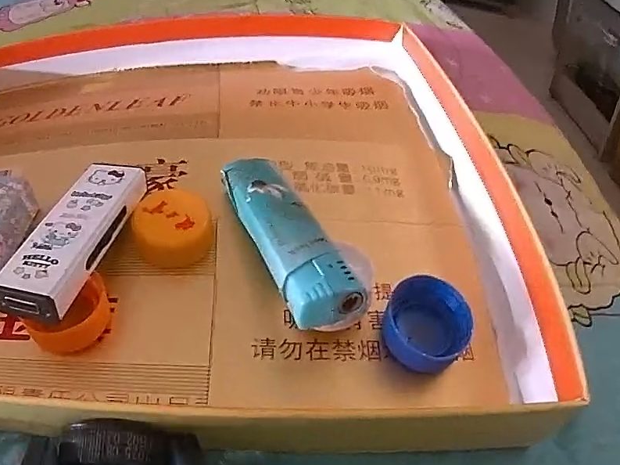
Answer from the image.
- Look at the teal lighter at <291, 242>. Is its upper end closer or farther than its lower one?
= farther
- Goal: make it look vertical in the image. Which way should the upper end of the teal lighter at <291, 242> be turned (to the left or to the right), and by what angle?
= turn it 32 degrees to the right
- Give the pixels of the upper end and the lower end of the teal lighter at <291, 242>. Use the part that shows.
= <235, 158> and <342, 329>
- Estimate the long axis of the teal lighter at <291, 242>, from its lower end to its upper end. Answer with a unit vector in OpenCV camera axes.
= x=-0.40, y=-0.57, z=0.72
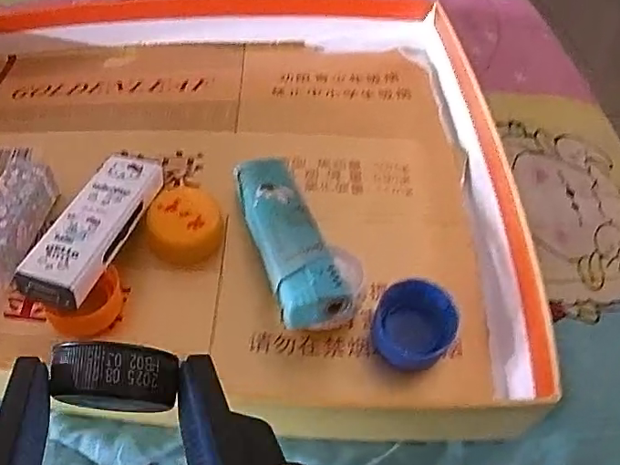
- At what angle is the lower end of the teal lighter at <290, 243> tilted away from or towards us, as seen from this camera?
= 46 degrees towards us
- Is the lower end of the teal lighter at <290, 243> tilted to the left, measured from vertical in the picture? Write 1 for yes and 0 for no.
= 0
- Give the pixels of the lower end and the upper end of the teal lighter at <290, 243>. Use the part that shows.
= <325, 331> and <252, 156>
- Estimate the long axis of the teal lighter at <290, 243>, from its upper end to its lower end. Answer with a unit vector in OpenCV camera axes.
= x=0.31, y=0.64, z=-0.70
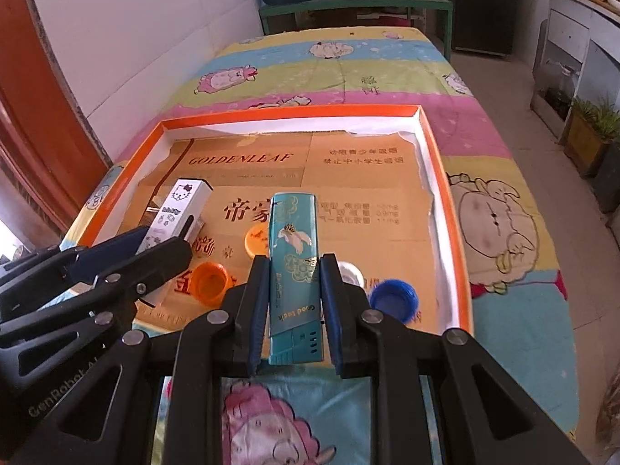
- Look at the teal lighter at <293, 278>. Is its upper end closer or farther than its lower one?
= farther
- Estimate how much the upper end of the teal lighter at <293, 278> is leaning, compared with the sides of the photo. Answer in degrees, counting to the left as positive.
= 1
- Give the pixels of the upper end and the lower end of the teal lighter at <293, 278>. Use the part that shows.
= <292, 192> and <295, 364>
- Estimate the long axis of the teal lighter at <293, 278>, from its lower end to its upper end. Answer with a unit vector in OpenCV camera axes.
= x=-0.04, y=-0.92, z=0.39
